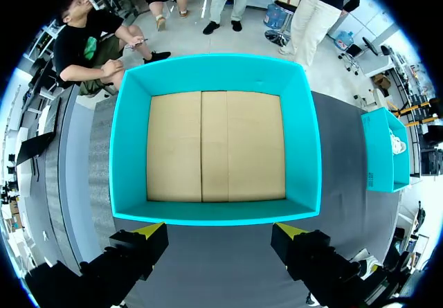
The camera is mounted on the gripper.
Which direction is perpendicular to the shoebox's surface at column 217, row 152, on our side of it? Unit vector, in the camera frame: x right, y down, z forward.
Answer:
[0.02, -0.11, -0.99]
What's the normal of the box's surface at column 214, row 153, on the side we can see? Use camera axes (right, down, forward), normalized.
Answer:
[0.02, -0.11, -0.99]
